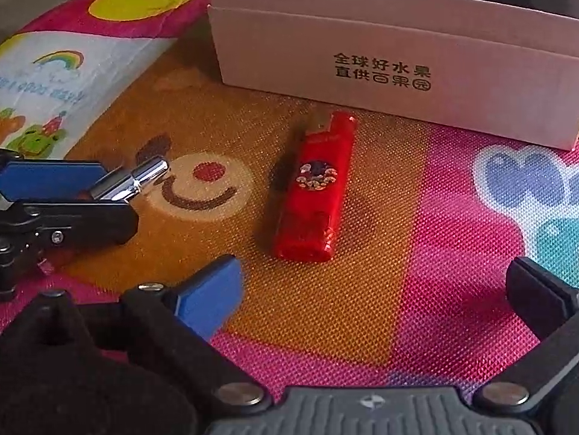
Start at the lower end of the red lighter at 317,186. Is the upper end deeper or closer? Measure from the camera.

deeper

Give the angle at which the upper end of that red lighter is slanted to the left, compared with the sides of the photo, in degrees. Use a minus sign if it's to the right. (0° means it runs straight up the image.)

-13

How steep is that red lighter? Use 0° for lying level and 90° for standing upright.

0°

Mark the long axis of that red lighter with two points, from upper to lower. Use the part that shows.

335,109 and 300,263

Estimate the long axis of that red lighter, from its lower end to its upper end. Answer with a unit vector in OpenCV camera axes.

(0.20, -0.76, 0.62)

